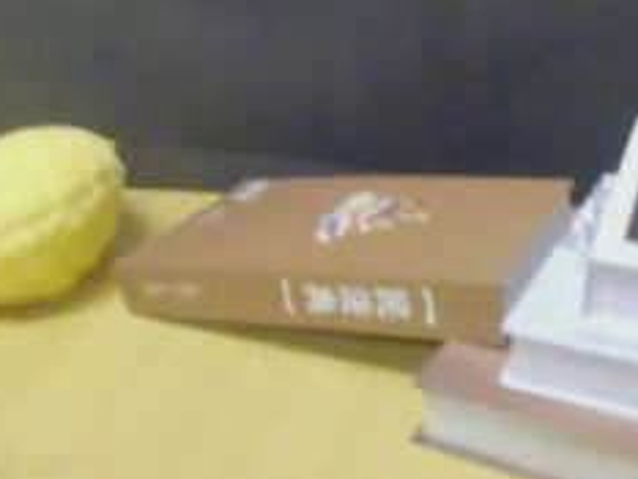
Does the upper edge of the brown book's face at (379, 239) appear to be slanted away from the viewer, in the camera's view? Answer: yes
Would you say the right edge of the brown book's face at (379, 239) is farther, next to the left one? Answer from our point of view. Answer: no
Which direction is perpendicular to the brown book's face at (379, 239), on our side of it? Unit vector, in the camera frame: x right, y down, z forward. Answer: x=-0.19, y=-0.91, z=-0.37
